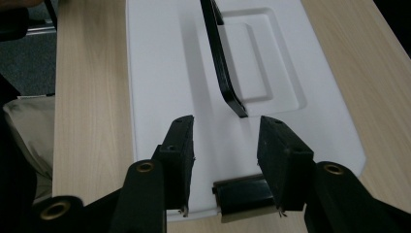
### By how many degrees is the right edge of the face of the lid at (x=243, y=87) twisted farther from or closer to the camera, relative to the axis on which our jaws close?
5 deg farther

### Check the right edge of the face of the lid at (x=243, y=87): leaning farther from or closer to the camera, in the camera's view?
farther

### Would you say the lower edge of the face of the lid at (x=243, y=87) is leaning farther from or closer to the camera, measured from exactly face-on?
closer

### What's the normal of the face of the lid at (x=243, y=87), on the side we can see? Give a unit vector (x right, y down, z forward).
x=0.09, y=-0.35, z=-0.93

